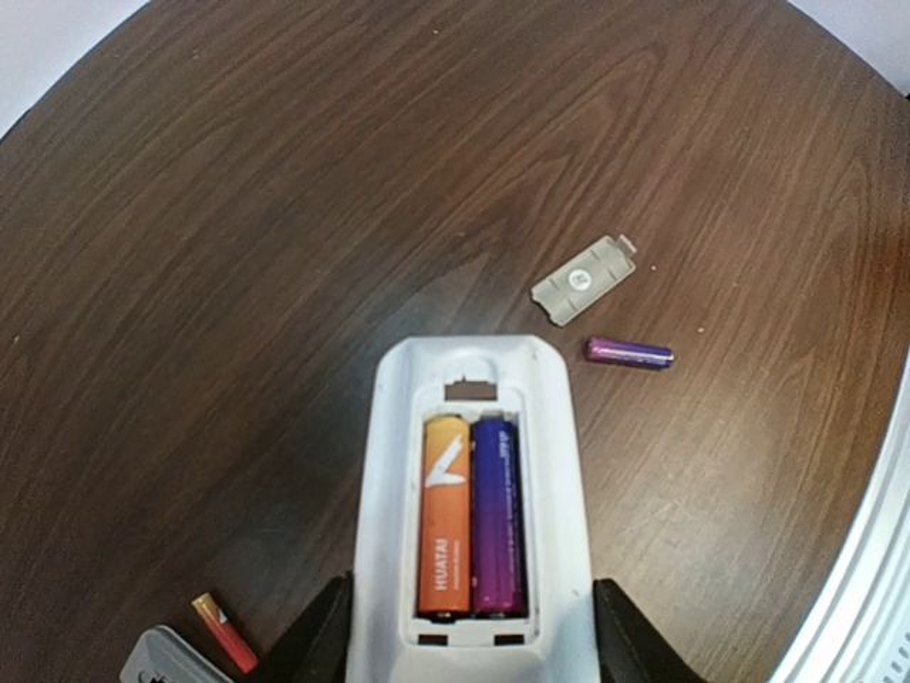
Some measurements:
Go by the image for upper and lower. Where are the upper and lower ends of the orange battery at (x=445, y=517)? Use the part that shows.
(x=449, y=417) and (x=442, y=616)
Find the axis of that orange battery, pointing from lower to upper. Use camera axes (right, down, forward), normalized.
[0.03, -0.76, 0.65]
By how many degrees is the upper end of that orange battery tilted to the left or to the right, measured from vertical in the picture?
right by 2 degrees
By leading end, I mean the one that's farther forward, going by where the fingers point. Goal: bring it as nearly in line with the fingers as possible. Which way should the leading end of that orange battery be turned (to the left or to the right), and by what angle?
0 degrees
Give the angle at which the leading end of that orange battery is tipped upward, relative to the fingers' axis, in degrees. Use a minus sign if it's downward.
27
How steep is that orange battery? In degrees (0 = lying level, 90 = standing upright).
24 degrees
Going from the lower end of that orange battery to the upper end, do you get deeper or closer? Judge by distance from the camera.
deeper
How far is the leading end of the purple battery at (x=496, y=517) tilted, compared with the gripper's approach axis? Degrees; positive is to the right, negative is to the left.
-1
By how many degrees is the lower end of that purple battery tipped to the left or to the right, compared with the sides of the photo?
right by 2 degrees
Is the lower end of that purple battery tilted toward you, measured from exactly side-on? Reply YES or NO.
YES
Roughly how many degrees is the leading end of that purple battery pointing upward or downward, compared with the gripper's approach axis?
up by 27 degrees
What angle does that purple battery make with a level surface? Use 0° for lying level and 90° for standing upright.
24 degrees
